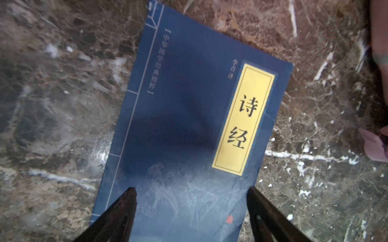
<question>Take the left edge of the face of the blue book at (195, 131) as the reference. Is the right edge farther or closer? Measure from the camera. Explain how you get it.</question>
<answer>Normal (right, down, forward): (0.18, 0.13, -0.98)
Result: farther</answer>
